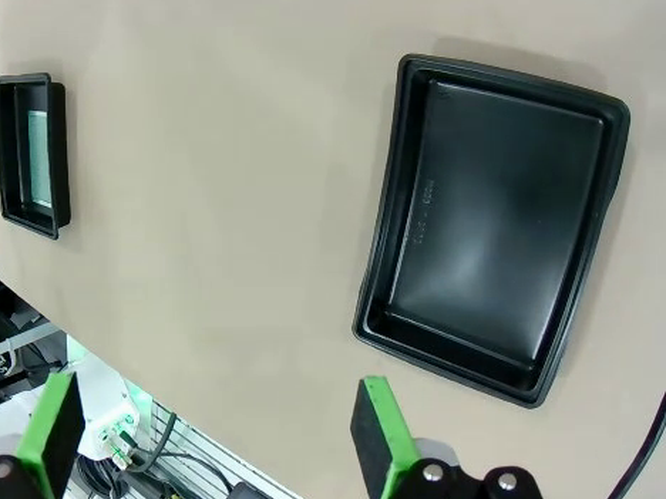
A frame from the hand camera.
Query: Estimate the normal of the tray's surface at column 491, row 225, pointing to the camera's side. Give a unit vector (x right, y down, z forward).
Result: [-0.46, 0.24, -0.86]
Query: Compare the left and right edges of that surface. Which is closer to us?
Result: Right
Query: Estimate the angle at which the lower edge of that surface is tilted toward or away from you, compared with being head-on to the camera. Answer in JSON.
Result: {"direction": "away", "degrees": 11}
